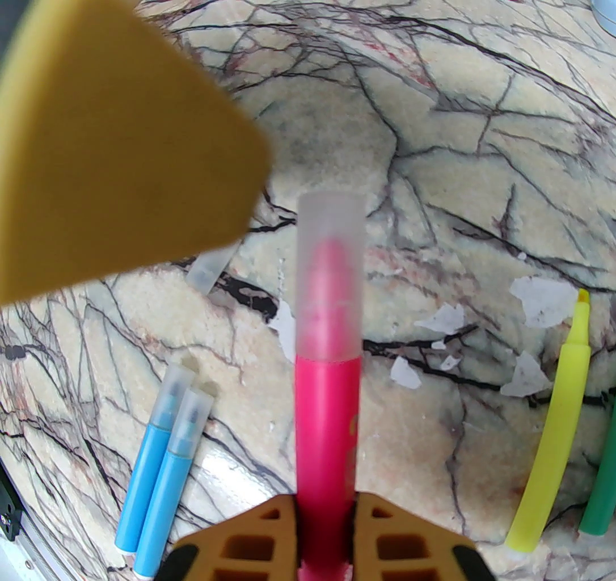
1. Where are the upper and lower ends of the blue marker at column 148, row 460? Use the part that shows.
column 180, row 365 and column 124, row 554
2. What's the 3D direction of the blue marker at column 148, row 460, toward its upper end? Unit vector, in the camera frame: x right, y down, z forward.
[0.37, -0.92, 0.13]
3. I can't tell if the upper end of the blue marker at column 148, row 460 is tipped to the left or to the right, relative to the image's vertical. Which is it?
To the right.
